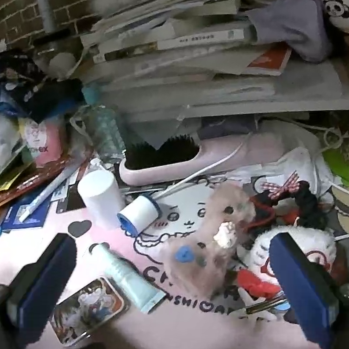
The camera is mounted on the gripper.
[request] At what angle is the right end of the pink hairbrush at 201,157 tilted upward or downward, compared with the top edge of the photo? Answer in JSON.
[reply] {"direction": "up", "degrees": 9}
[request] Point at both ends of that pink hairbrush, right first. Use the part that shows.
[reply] 283,144 and 119,171
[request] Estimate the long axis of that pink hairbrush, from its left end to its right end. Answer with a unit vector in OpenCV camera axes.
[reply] (0.99, -0.16, -0.05)
